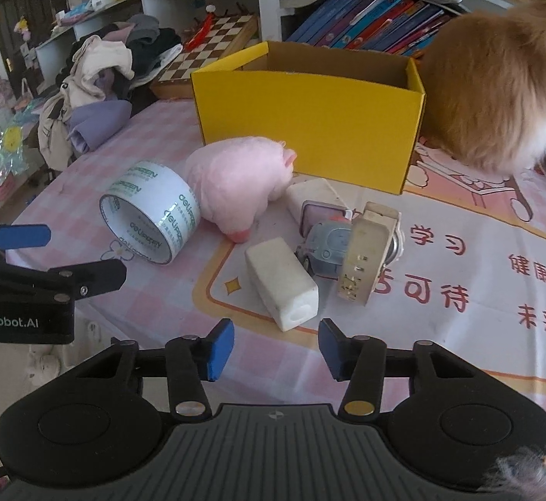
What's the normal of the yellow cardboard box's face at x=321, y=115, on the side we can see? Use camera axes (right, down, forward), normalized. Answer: [-0.36, 0.74, -0.57]
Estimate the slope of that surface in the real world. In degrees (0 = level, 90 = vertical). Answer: 89°
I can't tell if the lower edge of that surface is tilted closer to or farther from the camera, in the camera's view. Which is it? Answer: farther
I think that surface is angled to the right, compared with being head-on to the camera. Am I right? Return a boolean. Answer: false
